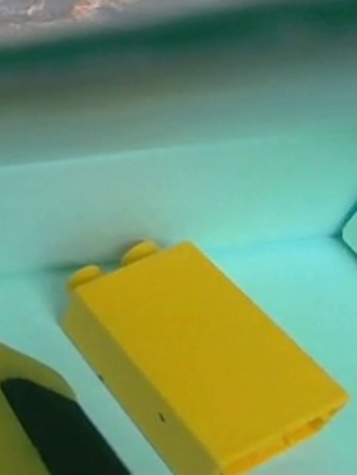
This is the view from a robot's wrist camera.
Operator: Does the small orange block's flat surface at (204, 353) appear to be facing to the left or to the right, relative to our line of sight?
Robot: Right.
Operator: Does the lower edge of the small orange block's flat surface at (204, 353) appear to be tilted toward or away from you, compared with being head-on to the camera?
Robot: Toward.
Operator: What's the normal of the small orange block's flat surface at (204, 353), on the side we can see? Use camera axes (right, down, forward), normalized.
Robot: [0.20, -0.60, -0.78]
